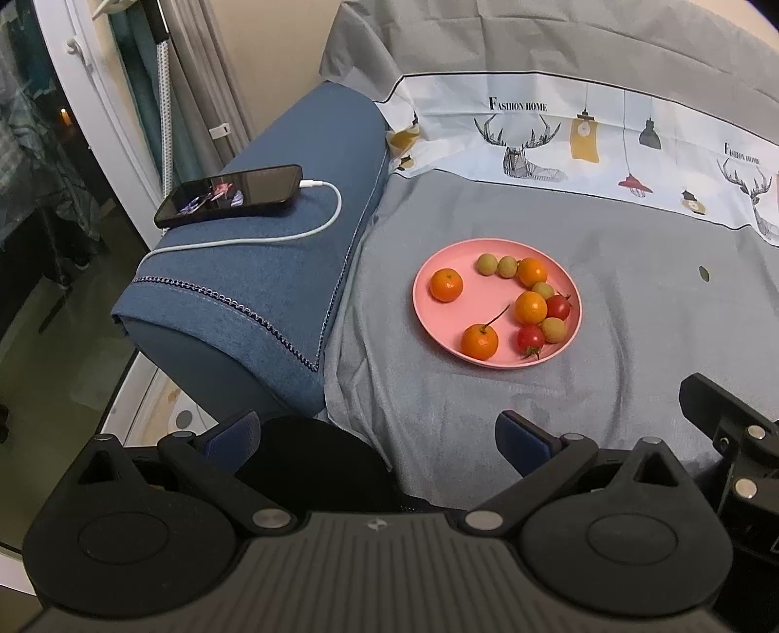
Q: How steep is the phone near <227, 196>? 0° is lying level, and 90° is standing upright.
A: 7 deg
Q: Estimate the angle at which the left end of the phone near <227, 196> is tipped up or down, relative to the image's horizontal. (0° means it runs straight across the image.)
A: down by 10 deg
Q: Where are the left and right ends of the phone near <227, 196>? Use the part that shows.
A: <153, 212> and <304, 184>
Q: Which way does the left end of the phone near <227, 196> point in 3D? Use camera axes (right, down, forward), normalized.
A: (-1.00, 0.08, -0.05)
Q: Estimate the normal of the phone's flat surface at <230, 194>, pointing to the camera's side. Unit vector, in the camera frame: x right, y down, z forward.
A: (-0.01, -0.60, -0.80)
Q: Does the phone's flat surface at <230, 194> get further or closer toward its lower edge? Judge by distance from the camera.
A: closer
